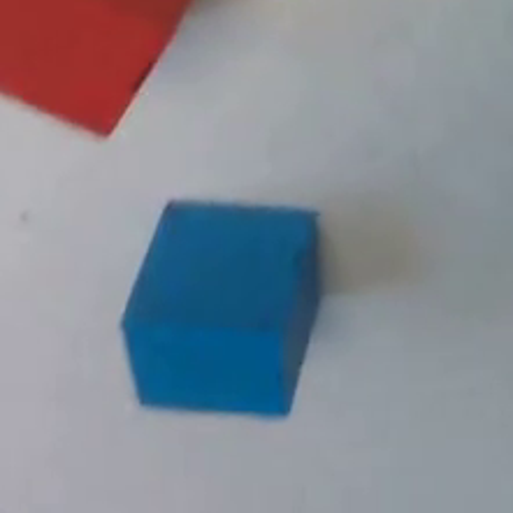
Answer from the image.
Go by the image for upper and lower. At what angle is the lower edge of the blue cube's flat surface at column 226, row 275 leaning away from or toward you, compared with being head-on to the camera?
toward me by 38°

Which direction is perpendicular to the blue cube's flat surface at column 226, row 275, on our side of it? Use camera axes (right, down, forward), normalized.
x=-0.09, y=-0.62, z=-0.78

